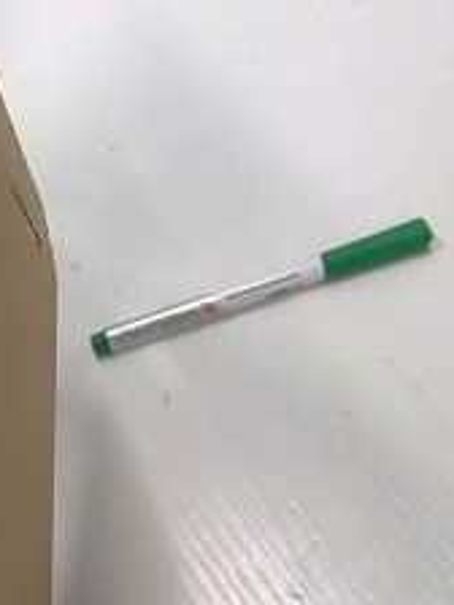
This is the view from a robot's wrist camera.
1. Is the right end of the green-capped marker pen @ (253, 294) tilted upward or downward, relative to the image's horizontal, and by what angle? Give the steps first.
Ends: right (432, 232); left (93, 349)
Result: 19° upward
